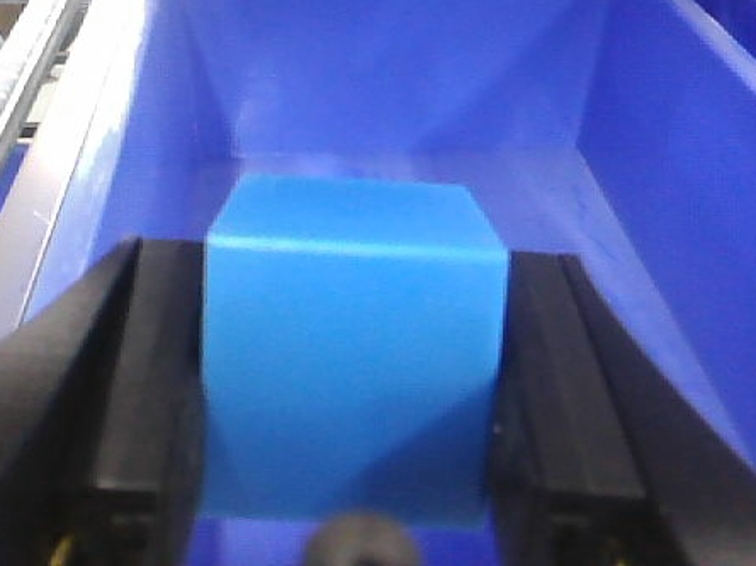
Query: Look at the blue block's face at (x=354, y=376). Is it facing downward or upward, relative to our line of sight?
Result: down
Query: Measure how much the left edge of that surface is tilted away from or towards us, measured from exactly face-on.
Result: 2° away
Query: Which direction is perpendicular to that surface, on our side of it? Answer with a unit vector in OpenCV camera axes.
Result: (0.00, 0.45, -0.89)
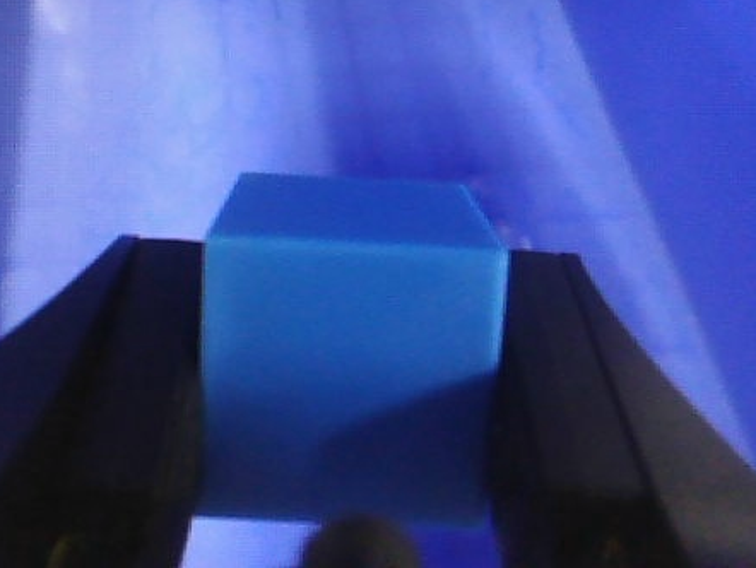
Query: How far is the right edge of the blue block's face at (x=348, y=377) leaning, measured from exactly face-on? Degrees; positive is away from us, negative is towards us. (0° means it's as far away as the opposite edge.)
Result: 2
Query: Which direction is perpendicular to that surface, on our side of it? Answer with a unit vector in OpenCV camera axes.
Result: (0.07, 0.35, -0.94)
